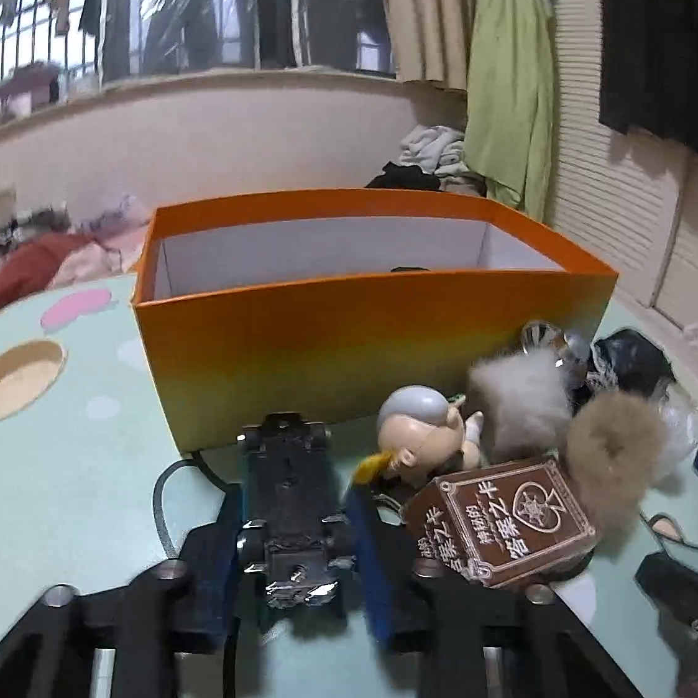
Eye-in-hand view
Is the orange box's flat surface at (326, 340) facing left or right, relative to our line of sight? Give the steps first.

Normal (right, down, forward): x=0.34, y=0.62, z=-0.71
Result: right

